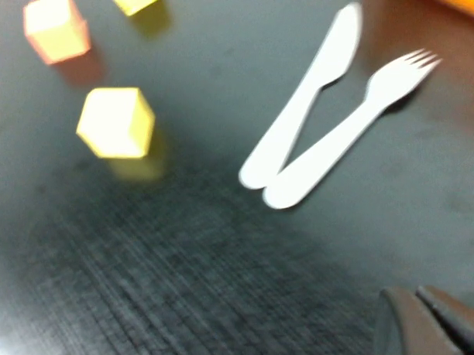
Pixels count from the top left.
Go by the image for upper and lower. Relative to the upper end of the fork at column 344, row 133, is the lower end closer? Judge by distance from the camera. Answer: Yes.
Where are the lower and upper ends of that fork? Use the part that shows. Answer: column 272, row 209 and column 427, row 47
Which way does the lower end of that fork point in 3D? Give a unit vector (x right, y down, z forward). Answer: x=-0.68, y=0.69, z=-0.26
